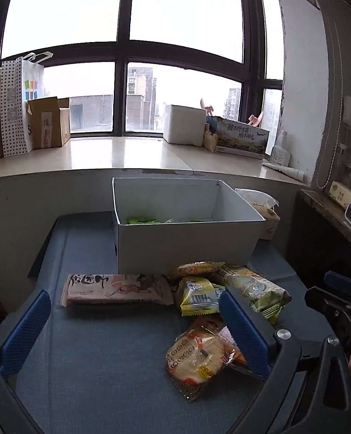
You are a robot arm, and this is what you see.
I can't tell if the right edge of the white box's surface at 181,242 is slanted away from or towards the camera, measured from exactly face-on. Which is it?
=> Away from the camera.
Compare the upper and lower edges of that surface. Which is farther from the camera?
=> The lower edge.
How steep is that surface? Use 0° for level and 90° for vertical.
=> 89°.
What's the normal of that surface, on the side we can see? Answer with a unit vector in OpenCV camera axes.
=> [0.29, 0.52, -0.80]
